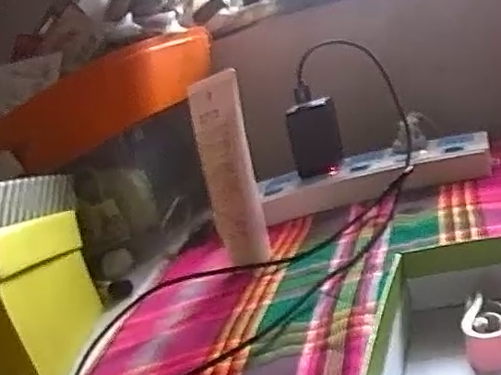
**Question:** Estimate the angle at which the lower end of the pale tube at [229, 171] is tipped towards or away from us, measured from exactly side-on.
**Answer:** 5° away from us

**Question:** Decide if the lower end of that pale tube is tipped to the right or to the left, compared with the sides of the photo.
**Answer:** to the right

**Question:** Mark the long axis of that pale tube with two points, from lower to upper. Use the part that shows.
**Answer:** [252, 267] and [213, 74]

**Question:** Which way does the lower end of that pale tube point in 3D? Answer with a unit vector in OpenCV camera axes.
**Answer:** (0.27, 0.95, 0.12)

